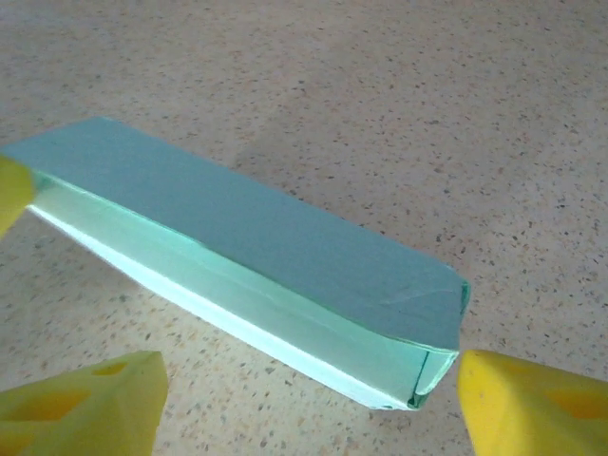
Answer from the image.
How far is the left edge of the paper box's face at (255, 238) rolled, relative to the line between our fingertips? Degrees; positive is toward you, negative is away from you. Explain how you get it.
Normal (right, down, forward): (0.15, -0.70, -0.69)
Line between the fingertips: (1.00, -0.01, -0.01)
Result: 9
